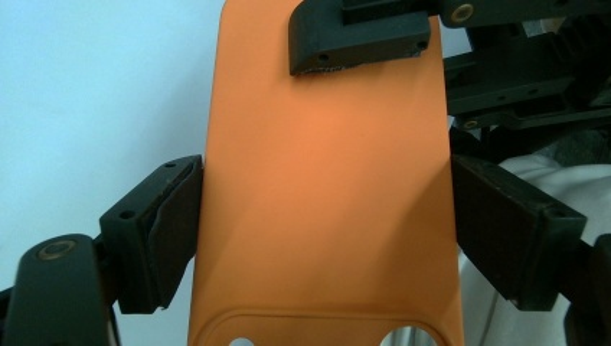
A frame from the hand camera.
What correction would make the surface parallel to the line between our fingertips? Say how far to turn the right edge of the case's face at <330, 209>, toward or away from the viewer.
turn it toward the viewer by 2 deg
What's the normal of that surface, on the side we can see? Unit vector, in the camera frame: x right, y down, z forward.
[0.03, -0.21, -0.98]
